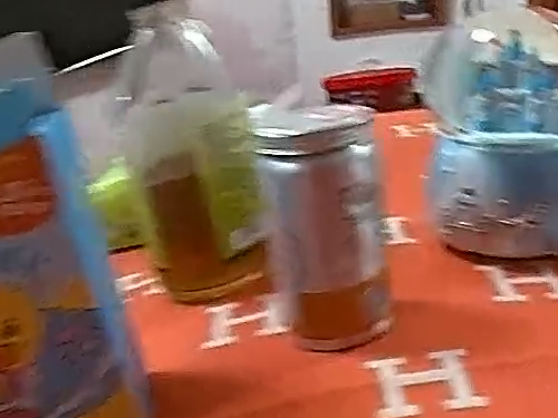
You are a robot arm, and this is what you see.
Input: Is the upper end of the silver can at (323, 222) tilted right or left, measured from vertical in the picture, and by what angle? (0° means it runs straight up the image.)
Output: Left by 4 degrees.
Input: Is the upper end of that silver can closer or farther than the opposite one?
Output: Closer.
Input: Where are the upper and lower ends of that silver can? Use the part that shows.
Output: (316, 97) and (334, 350)
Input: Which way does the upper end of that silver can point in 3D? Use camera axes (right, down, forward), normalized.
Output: x=-0.14, y=-0.95, z=-0.26
